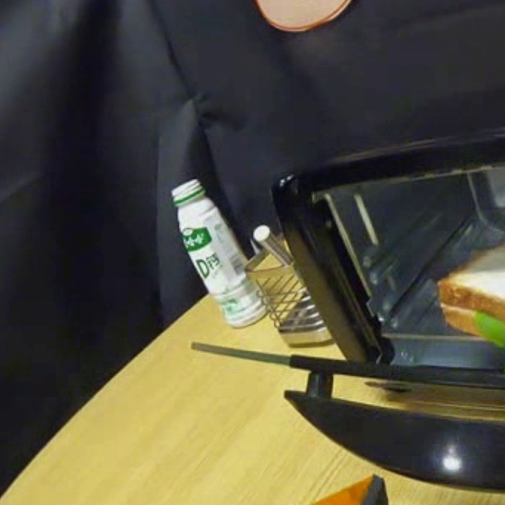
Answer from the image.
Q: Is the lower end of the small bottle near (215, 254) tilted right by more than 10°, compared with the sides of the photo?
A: yes
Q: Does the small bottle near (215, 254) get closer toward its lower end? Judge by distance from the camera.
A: no
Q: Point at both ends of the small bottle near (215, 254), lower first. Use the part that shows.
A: (251, 324) and (183, 182)
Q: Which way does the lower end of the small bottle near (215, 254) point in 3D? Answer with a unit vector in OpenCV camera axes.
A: [0.38, 0.89, 0.26]
